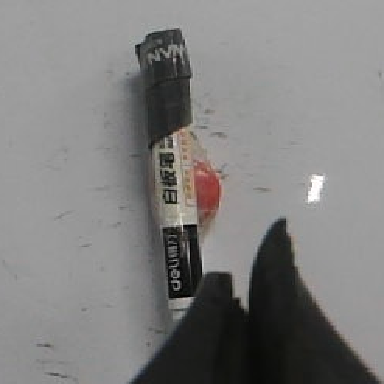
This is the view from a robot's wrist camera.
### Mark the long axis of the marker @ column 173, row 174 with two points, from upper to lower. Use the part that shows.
column 161, row 29 and column 185, row 320

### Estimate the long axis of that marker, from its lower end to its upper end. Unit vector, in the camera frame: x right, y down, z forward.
[-0.09, -1.00, 0.02]

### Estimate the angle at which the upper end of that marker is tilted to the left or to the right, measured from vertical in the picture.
5 deg left

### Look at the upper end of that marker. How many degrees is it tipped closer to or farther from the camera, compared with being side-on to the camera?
3 deg farther

